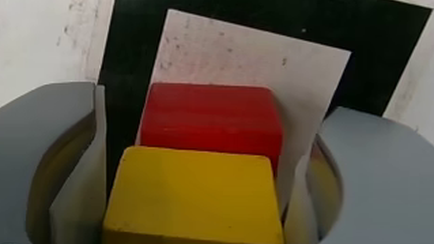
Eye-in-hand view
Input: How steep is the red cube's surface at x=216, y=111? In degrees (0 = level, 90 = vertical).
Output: 89 deg
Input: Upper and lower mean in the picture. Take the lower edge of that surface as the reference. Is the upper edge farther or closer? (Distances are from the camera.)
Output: farther
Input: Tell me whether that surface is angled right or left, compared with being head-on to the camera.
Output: right
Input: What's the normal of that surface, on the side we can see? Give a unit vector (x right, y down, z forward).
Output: [0.09, -0.92, -0.38]
